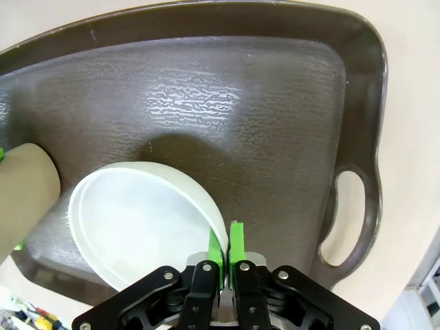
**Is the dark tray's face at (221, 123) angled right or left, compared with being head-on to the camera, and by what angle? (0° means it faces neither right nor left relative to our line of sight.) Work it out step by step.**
Normal (right, down, forward): x=-0.11, y=0.40, z=-0.91
Result: 6° left

